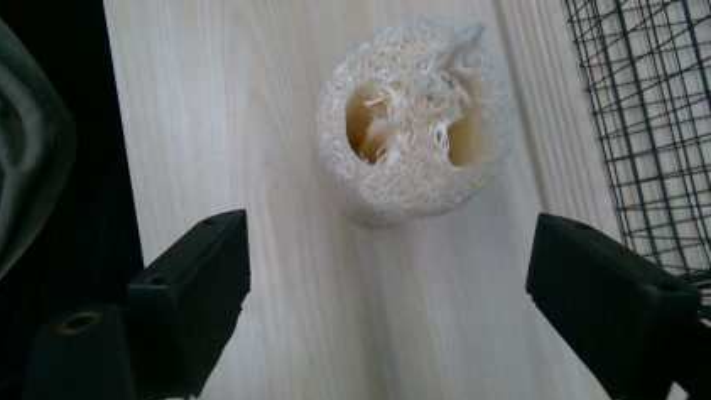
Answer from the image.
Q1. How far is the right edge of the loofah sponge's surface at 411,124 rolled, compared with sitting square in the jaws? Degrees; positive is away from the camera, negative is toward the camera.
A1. -2

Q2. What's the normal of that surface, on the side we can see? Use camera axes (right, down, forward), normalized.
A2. (-0.03, 0.12, -0.99)

